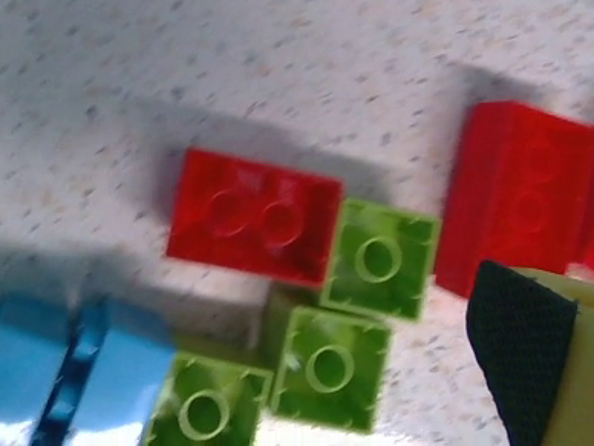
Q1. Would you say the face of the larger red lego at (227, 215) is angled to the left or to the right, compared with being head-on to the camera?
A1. to the right

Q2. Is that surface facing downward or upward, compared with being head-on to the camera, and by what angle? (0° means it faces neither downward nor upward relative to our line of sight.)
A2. downward by 8 degrees

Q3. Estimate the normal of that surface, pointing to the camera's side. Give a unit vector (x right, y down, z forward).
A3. (0.39, 0.13, -0.91)

